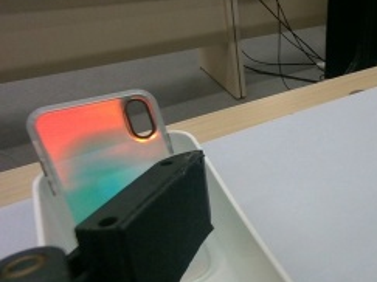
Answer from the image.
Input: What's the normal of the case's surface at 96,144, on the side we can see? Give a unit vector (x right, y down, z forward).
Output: x=0.32, y=0.26, z=-0.91
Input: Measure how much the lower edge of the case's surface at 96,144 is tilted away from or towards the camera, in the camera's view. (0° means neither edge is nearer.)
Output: 16° away from the camera
